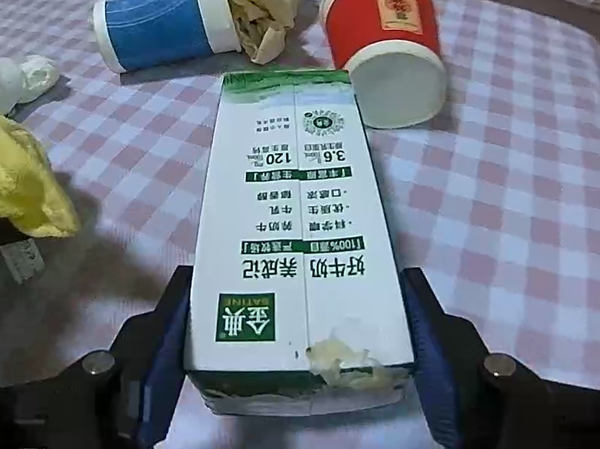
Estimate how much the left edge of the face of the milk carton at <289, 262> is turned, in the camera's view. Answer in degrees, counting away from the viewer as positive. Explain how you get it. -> Normal (right, down, forward): x=-0.02, y=-0.61, z=-0.79
Result: 2
